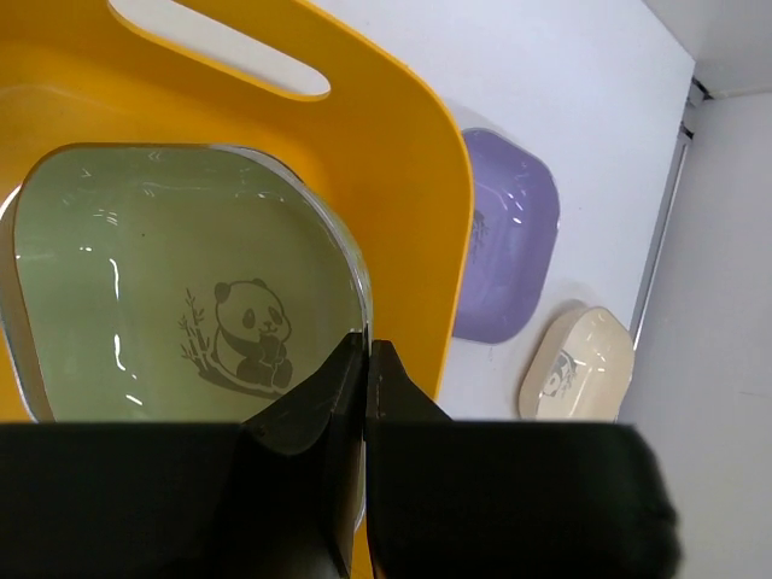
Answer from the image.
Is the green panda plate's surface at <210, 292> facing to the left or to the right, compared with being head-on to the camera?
To the left.
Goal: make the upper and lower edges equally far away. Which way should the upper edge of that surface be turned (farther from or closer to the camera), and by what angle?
Turn it farther from the camera by 6 degrees.
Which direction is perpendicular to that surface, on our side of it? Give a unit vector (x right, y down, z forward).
x=-0.29, y=0.08, z=-0.95
